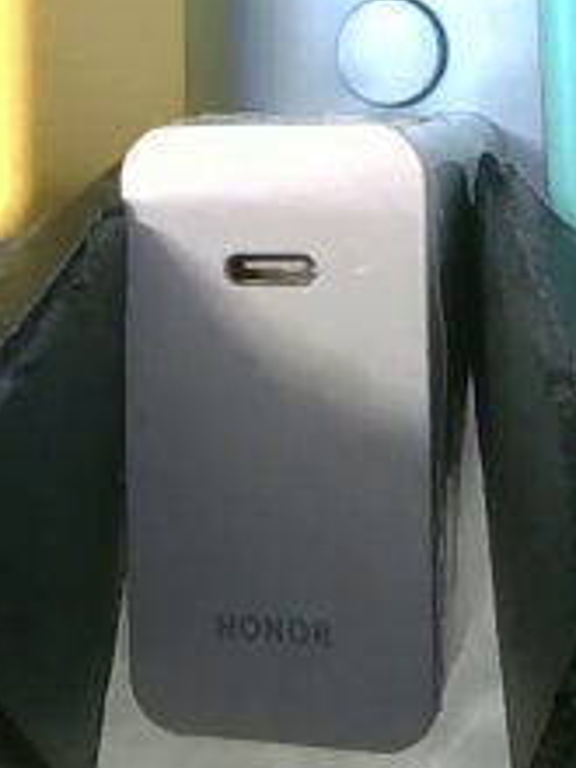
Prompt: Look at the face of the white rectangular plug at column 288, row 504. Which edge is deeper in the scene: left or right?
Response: Left.

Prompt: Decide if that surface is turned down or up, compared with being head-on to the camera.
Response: Down.

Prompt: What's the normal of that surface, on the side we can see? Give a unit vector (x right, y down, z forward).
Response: (-0.24, 0.15, -0.96)

